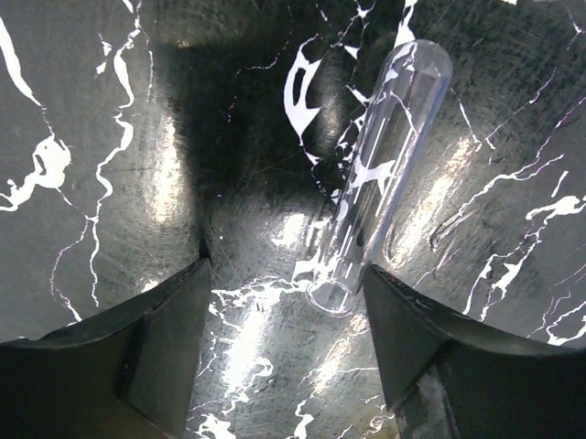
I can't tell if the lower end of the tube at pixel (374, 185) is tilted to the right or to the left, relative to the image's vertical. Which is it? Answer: Left.
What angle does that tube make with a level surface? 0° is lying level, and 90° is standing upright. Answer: 0 deg.
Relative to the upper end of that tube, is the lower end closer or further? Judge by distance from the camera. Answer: Further.
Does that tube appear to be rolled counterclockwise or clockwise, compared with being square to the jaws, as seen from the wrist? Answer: CW.
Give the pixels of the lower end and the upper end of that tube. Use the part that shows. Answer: (323, 311) and (430, 41)
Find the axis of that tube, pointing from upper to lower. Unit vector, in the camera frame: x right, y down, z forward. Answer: (-0.22, 0.81, 0.54)
